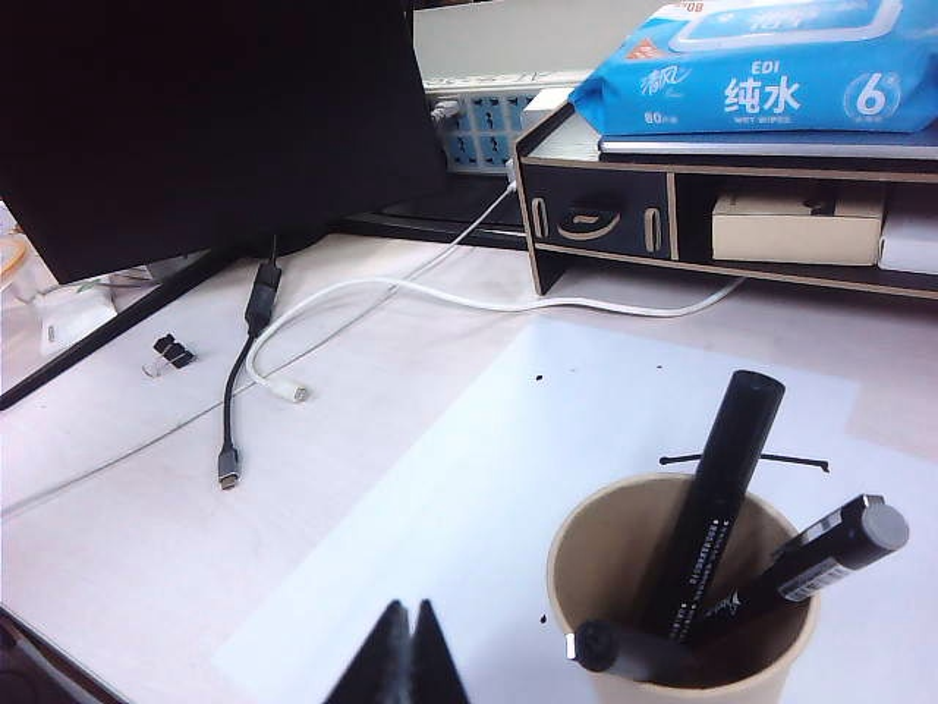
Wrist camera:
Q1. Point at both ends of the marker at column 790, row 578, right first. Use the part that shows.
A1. column 896, row 510 and column 688, row 642

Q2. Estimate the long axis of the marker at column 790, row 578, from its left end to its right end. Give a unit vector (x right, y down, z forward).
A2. (0.14, -0.60, -0.79)

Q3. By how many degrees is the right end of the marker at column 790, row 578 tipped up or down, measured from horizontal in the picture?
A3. 32° up.

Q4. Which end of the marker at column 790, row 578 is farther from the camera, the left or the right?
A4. The left end.

